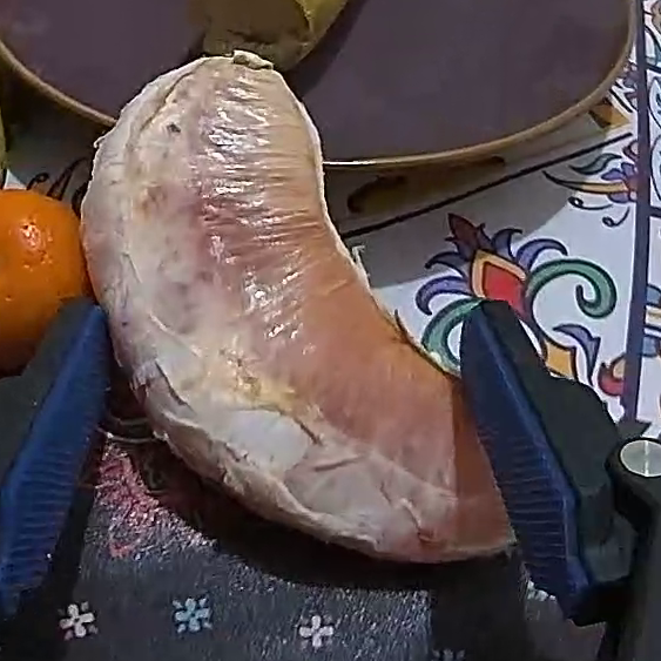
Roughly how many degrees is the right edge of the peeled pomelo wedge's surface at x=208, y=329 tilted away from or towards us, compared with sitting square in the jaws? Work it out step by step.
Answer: Normal (right, down, forward): (0.21, -0.24, -0.95)
Line between the fingertips: (1.00, -0.01, 0.07)
Result: 8 deg away from us
